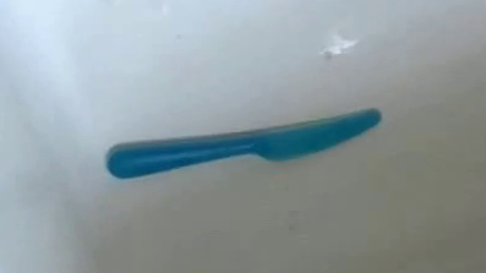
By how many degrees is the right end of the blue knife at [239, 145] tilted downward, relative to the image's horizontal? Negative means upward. -7
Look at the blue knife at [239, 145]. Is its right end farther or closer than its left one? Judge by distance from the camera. Farther
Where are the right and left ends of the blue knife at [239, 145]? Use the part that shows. [383, 127] and [105, 162]
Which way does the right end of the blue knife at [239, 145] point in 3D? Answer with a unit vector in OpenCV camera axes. (0.97, -0.12, 0.20)
